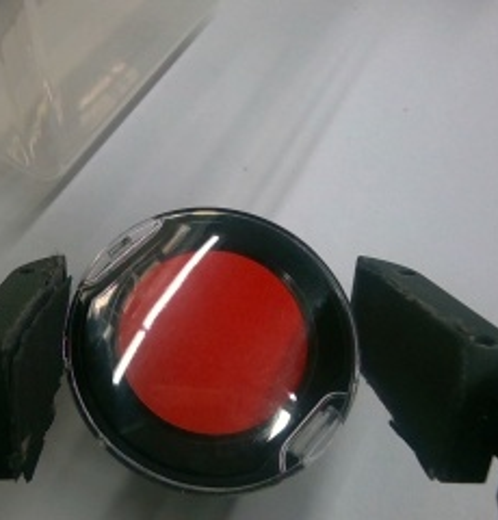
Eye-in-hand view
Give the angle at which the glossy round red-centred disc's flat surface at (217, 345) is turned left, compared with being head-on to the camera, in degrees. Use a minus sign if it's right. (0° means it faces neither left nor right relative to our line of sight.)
-7
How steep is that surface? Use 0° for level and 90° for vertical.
3°
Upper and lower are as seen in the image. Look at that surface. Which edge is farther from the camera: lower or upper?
The upper edge
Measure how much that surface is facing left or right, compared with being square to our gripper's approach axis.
Right by 2°
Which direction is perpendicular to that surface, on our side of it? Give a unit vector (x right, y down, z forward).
x=0.17, y=-0.43, z=-0.88
